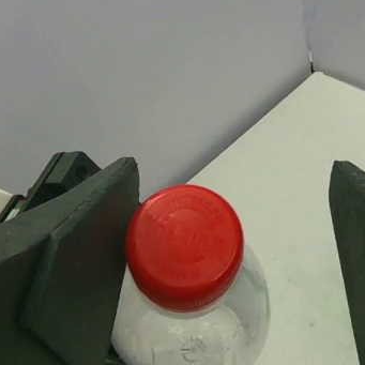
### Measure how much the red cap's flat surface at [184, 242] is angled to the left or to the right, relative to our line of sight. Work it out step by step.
Normal (right, down, forward): [-0.02, -0.41, -0.91]
Result: left by 1 degree

